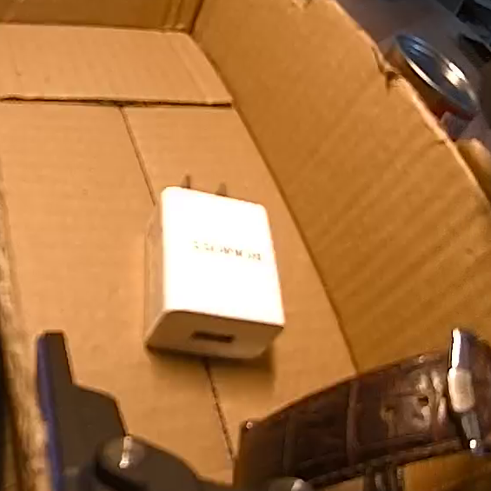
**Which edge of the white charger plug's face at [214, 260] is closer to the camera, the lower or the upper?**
The lower edge.

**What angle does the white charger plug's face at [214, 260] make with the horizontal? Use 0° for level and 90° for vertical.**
7 deg.

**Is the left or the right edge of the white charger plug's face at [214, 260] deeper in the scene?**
The right edge.

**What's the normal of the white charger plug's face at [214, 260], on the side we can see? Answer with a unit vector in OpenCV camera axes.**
(0.39, -0.58, -0.71)

